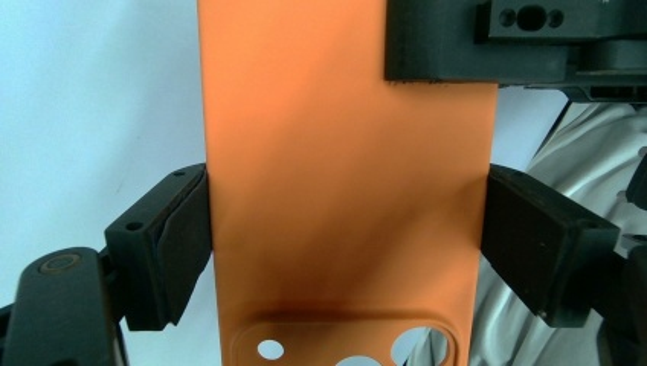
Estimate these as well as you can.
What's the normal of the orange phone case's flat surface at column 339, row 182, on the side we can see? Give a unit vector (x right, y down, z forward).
(0.01, 0.19, -0.98)

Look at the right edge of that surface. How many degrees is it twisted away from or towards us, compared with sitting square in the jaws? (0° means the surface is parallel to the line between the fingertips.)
Away from us by 1°.

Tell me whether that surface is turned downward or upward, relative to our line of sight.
Downward.

